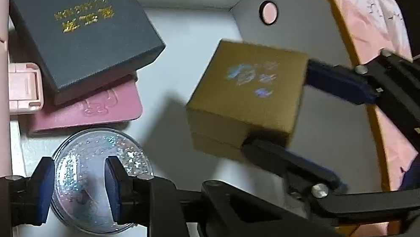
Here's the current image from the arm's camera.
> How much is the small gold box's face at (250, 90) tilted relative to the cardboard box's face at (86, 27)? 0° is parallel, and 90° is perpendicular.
47°
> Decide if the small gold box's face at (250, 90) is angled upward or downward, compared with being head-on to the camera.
Up
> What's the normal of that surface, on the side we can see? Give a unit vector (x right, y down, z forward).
(-0.18, -0.57, -0.80)
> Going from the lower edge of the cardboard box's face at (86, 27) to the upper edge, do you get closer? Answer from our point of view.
No
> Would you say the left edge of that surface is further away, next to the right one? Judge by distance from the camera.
No
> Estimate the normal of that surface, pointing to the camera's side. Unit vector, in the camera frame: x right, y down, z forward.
(0.55, -0.23, -0.81)
